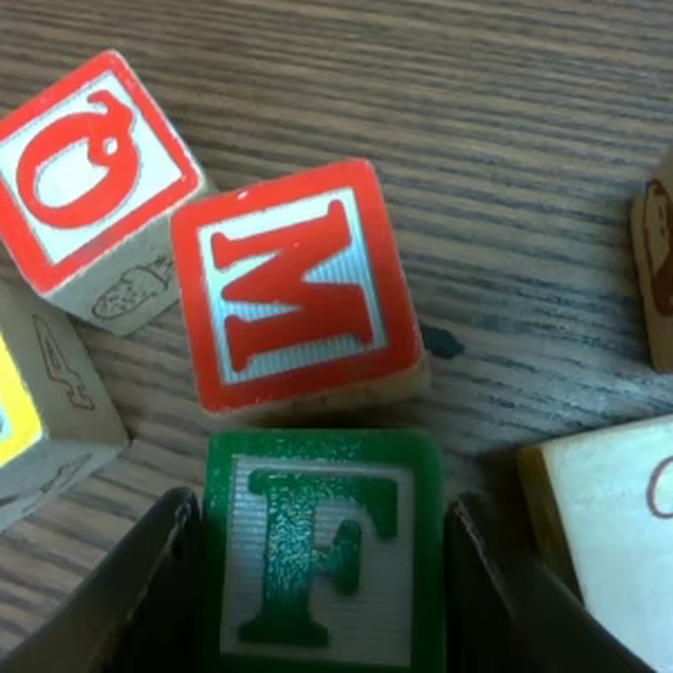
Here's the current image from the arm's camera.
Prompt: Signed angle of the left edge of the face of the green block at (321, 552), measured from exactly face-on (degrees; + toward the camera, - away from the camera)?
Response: -5

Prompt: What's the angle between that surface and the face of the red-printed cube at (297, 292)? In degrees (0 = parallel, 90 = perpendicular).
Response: 6 degrees.

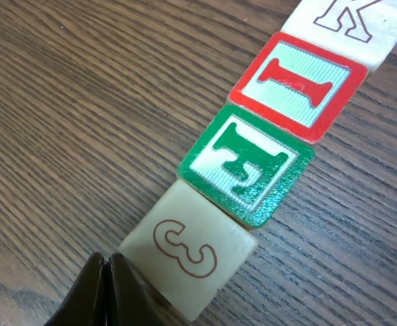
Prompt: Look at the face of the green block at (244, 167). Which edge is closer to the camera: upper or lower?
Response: Lower.

